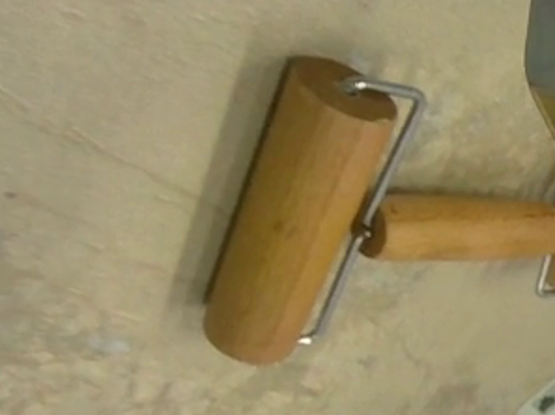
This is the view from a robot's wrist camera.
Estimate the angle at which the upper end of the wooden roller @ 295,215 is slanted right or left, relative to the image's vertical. right by 22°
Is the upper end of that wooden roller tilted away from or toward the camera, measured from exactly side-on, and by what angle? toward the camera by 35°
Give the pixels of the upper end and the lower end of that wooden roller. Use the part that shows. 354,70 and 237,359
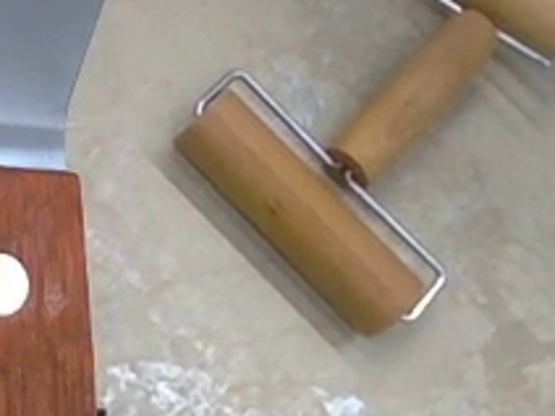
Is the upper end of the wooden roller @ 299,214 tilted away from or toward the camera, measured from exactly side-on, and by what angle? toward the camera by 6°
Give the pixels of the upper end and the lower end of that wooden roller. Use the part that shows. 199,113 and 402,318
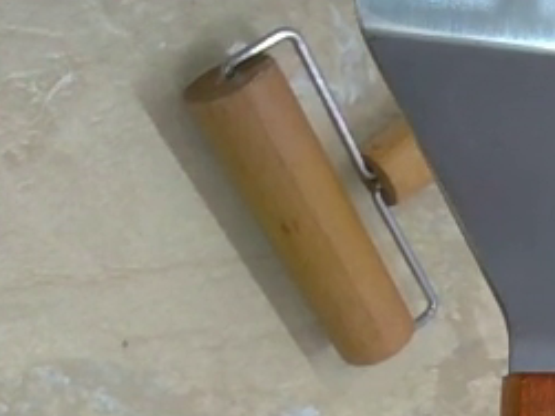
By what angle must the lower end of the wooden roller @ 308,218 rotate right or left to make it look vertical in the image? turn it left by 29°
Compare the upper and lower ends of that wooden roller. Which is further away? the lower end
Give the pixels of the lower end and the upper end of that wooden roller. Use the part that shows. 387,358 and 223,65
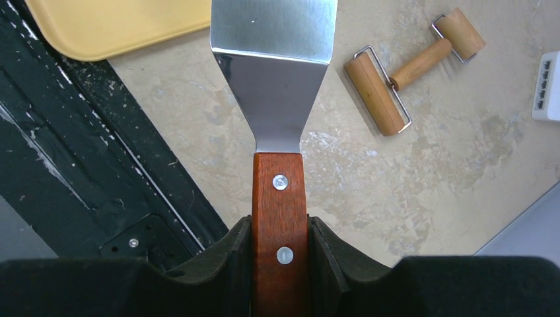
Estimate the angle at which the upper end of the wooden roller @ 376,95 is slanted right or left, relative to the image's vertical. left by 29°
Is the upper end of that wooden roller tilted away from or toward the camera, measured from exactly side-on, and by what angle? toward the camera by 13°
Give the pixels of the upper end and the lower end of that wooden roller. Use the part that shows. 355,57 and 396,133
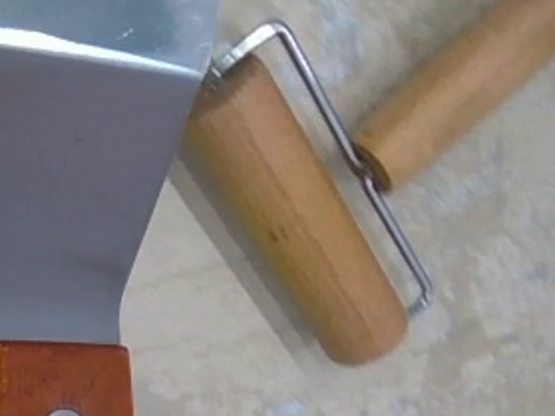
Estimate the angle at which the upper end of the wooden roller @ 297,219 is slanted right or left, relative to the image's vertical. left by 31°
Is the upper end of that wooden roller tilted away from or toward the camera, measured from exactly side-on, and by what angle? toward the camera by 30°
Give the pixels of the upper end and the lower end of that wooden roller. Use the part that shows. 212,81 and 381,357
